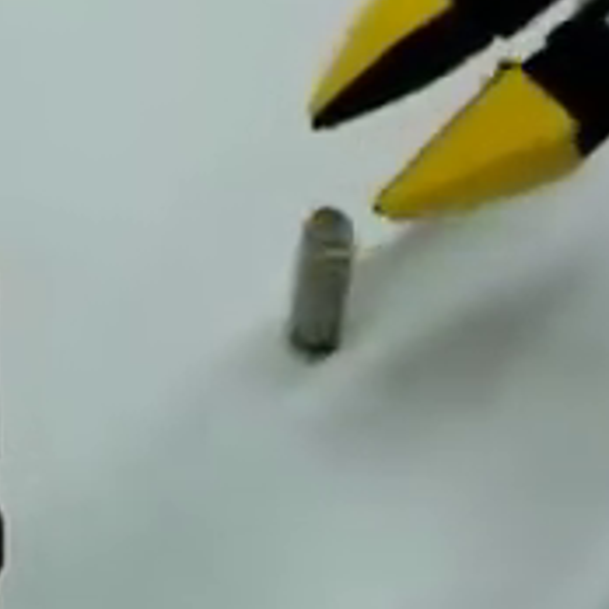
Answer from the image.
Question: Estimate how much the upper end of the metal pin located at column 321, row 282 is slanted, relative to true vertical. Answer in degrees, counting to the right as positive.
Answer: 1

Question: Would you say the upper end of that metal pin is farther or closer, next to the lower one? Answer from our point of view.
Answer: closer

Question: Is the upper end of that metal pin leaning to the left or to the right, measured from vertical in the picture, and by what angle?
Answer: 8° right

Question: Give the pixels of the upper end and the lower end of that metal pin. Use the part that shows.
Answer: column 332, row 208 and column 310, row 355

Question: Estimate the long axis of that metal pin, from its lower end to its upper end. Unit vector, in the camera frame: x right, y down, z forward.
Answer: (0.08, -0.60, -0.80)

